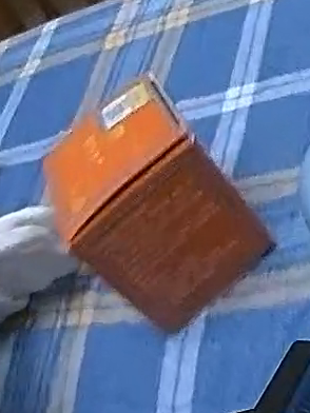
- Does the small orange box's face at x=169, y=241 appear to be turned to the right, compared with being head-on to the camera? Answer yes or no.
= Yes
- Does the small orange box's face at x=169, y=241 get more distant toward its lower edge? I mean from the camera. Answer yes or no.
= Yes
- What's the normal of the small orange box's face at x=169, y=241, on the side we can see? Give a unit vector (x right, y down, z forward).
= x=0.28, y=0.55, z=-0.79
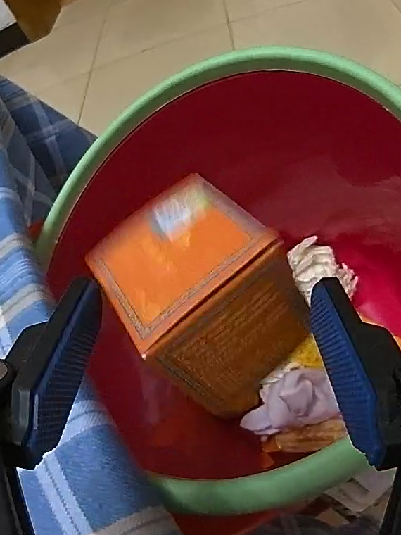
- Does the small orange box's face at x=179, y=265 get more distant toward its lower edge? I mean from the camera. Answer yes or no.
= No
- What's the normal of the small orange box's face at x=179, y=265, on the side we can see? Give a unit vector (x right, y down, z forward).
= x=-0.24, y=-0.50, z=-0.84
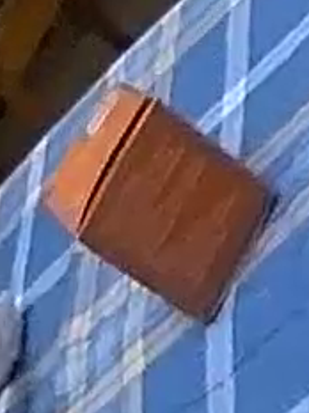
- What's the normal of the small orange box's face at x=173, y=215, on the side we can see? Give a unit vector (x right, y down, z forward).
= x=0.27, y=0.21, z=-0.94
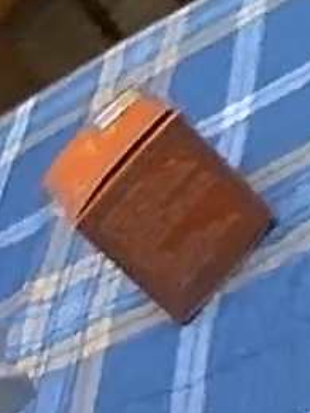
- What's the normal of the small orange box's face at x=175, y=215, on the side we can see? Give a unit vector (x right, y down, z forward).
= x=0.29, y=0.31, z=-0.91
